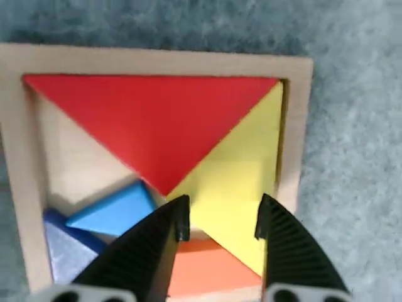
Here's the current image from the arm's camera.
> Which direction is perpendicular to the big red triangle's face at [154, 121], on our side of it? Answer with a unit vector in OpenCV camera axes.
x=0.16, y=0.25, z=-0.95
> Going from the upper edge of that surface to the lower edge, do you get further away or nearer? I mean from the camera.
Further away
